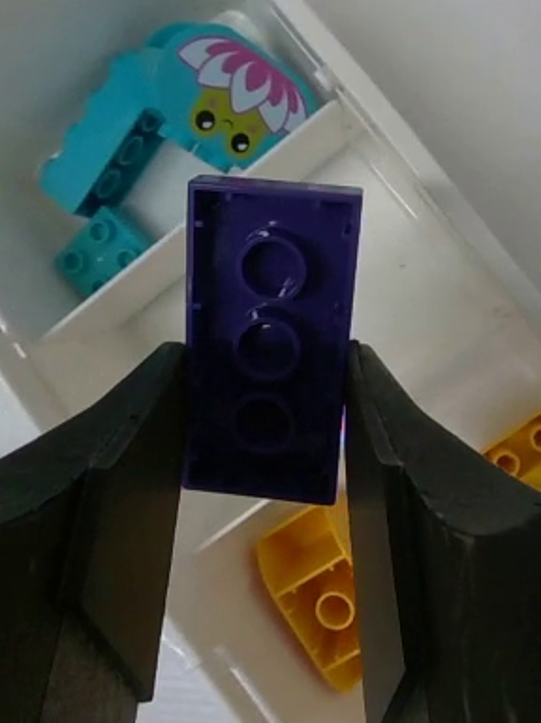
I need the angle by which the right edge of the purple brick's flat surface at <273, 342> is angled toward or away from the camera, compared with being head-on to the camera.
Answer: 5 degrees toward
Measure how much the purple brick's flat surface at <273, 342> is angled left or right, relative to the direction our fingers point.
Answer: 3 degrees left
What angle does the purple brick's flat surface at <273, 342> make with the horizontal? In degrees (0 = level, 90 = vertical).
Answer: 15 degrees
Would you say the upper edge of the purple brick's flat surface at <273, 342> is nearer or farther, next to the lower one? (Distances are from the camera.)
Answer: nearer
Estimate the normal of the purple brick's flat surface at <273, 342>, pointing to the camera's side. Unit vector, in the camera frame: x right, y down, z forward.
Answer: x=-0.08, y=0.36, z=-0.93
